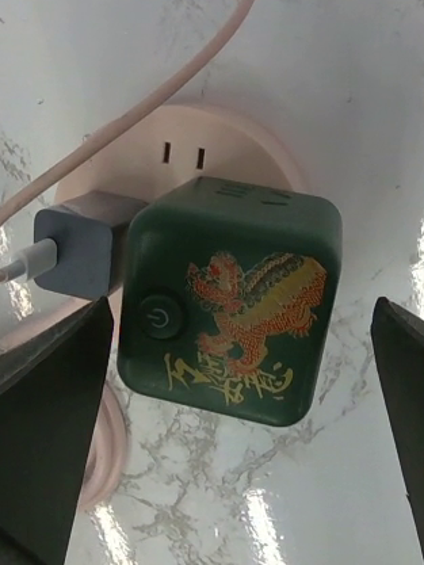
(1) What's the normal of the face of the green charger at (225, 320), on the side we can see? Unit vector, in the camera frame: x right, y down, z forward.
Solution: x=-0.23, y=0.33, z=-0.91
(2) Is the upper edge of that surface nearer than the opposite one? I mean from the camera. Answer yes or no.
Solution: yes
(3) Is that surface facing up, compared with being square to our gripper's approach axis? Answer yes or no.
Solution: yes
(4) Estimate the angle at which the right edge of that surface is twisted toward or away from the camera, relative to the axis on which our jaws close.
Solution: toward by 10 degrees
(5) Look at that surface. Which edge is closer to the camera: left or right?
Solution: right
